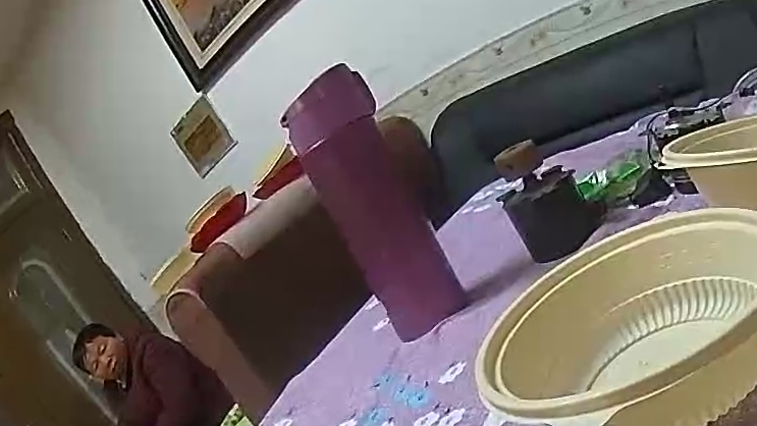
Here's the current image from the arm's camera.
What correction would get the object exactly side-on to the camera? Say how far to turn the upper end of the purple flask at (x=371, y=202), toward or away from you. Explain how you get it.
Ends: upper (x=310, y=79); lower (x=437, y=327)
Axis, lower to upper (right, down, forward): x=-0.48, y=-0.88, z=-0.02
Result: 0°

